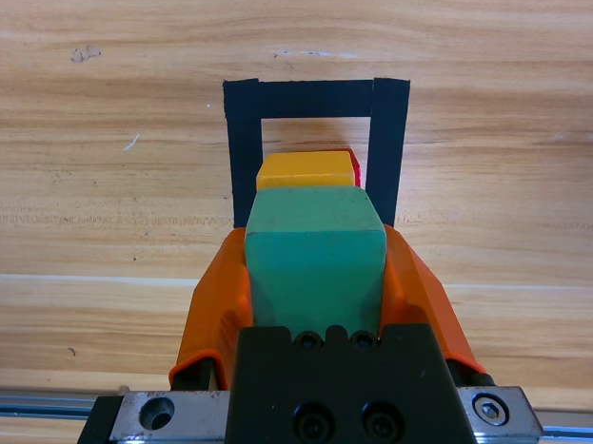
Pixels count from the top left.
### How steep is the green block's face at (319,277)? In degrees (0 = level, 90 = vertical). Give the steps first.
Normal (right, down, forward): x=0.00, y=0.33, z=-0.94
Up: x=-0.03, y=0.41, z=-0.91
Result: 5°

